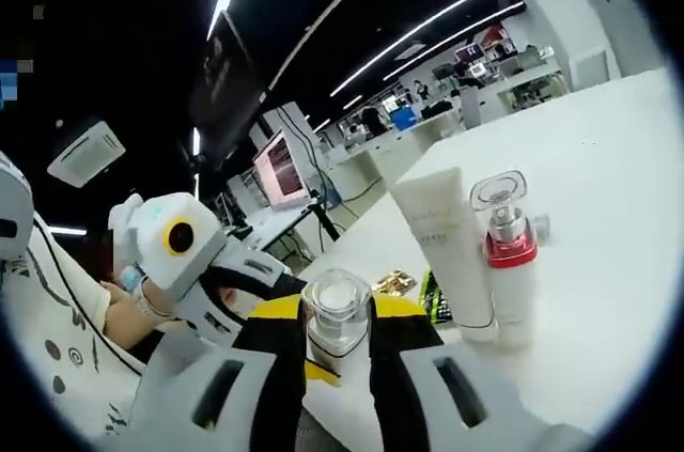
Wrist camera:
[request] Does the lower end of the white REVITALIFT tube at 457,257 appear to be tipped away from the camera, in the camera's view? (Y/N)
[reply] Y
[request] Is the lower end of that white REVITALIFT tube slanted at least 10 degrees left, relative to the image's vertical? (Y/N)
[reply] N
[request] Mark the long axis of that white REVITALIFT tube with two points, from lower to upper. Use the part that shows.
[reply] 480,344 and 423,171
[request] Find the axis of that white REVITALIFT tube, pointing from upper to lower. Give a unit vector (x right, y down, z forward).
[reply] (0.47, 0.85, 0.24)
